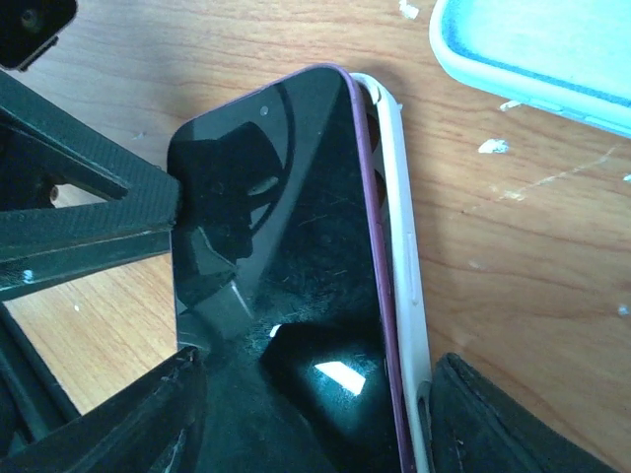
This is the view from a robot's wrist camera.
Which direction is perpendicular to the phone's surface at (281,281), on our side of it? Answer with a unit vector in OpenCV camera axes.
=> [-0.55, -0.08, -0.83]
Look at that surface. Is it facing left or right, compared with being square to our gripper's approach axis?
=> left
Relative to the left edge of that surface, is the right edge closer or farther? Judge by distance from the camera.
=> closer
